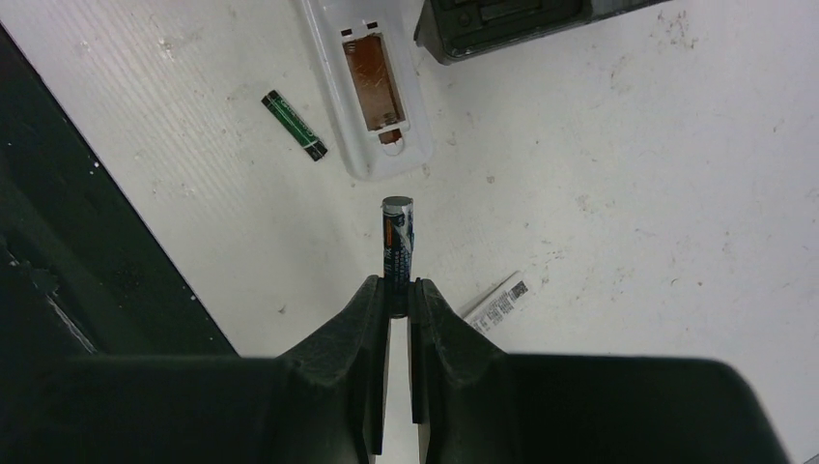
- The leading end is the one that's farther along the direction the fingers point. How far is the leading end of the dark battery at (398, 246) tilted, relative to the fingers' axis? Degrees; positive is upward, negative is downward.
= 62
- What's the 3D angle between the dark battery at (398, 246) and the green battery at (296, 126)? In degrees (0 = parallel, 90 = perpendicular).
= 39 deg
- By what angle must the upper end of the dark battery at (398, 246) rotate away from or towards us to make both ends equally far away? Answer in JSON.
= {"turn": "away", "degrees": 24}
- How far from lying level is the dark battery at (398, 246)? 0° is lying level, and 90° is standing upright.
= 5 deg
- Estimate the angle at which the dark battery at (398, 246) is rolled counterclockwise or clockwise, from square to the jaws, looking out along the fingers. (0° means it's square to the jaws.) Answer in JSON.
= {"direction": "CW", "degrees": 2}
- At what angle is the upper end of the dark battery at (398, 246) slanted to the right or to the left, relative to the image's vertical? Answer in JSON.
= {"direction": "right", "degrees": 1}
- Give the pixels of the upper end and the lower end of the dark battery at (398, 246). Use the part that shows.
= (399, 196) and (397, 296)
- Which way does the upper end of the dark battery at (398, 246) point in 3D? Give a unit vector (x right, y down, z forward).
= x=0.03, y=-0.93, z=-0.38
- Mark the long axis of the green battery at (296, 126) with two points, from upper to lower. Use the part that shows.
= (267, 94) and (323, 157)
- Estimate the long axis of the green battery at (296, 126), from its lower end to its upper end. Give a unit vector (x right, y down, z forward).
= x=-0.60, y=-0.68, z=-0.42
